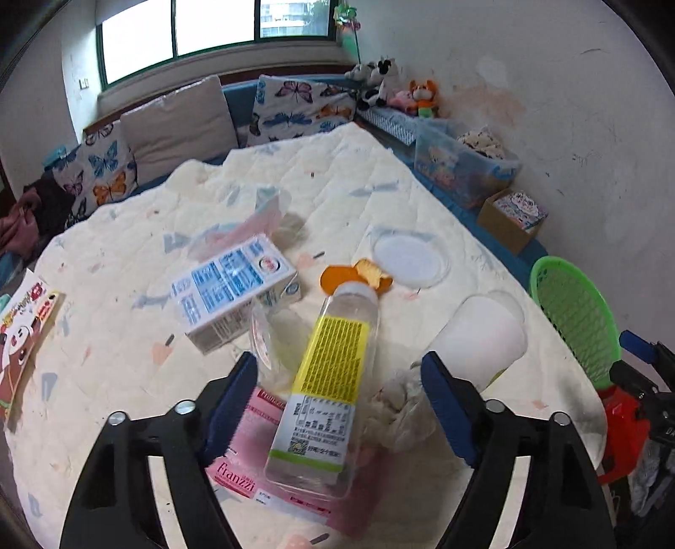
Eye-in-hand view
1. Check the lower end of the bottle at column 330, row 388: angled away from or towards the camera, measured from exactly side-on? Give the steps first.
Ends: lower column 303, row 493; upper column 354, row 281
Axis, upper to lower (right, down, forward): [-0.19, 0.58, -0.79]
Result: Towards the camera
